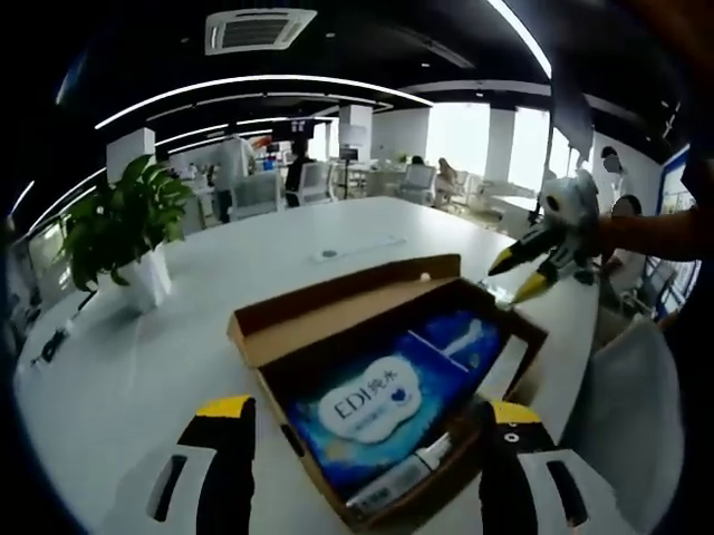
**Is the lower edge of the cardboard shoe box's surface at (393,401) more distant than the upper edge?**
no

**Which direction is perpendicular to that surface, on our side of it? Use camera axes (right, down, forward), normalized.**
[-0.01, -0.84, -0.55]

